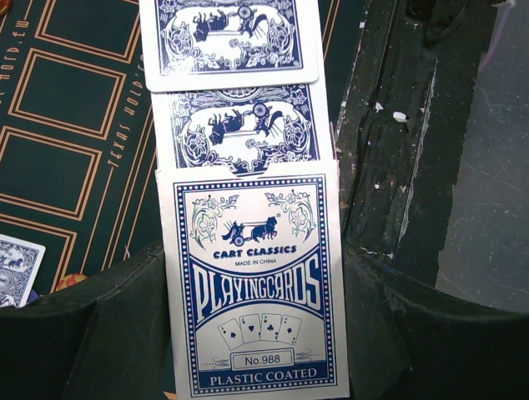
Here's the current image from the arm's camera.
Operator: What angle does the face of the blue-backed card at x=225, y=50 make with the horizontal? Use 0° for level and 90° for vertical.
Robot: 3 deg
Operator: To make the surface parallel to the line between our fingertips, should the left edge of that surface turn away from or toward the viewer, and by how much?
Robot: turn it away from the viewer by 3 deg
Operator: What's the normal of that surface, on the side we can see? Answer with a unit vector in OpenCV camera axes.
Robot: x=0.07, y=-0.05, z=-1.00
